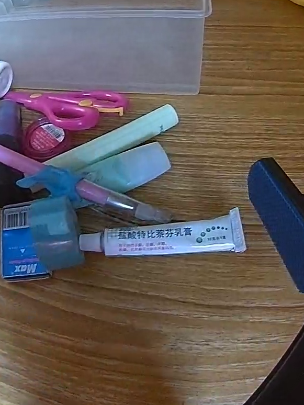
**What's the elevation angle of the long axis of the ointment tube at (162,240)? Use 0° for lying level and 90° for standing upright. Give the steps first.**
Ends: left (79,243); right (244,231)
Axis, right to left (right, down, forward): (-1.00, 0.06, -0.03)
Up: (-0.07, -0.46, -0.88)
Result: 4°

